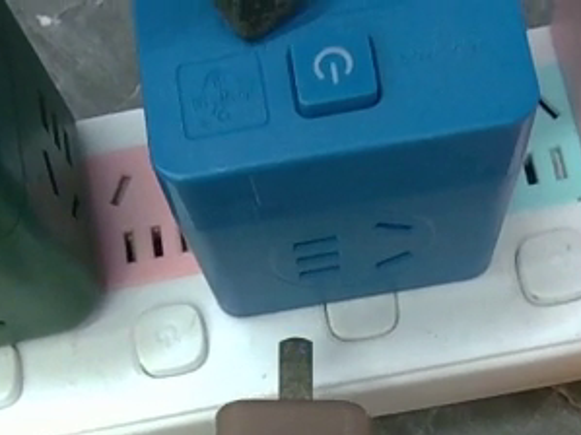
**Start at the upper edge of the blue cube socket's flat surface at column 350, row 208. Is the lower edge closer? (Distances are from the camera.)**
Nope.

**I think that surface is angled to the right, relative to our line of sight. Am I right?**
Yep.

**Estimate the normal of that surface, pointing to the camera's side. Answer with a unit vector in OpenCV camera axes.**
(0.14, 0.86, -0.49)

